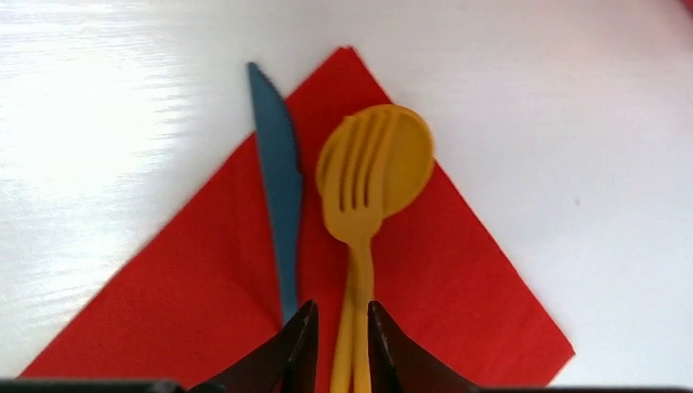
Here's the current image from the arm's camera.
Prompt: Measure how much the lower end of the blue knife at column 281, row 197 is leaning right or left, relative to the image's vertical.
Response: 5° right

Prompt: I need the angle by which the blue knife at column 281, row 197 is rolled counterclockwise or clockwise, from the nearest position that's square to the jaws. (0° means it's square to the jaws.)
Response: 2° counterclockwise

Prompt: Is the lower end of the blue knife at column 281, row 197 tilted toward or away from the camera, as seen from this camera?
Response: away from the camera

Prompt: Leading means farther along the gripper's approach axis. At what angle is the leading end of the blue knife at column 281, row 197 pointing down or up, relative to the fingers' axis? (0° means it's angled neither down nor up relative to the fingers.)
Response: 62° up

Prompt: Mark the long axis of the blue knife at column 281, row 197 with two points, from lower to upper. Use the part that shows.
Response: column 292, row 321 and column 270, row 62

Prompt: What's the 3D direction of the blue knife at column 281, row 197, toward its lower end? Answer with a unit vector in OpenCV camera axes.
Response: [0.03, 0.97, 0.23]

